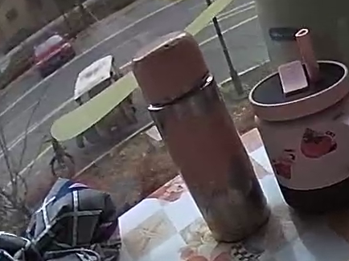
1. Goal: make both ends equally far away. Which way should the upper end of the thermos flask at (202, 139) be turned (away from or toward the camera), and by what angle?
Turn it away from the camera by 23 degrees
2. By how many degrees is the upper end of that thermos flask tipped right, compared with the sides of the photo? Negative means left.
-25
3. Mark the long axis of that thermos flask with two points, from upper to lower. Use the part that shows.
(159, 42) and (249, 237)
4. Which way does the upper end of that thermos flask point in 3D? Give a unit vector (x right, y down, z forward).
(-0.44, -0.83, -0.34)
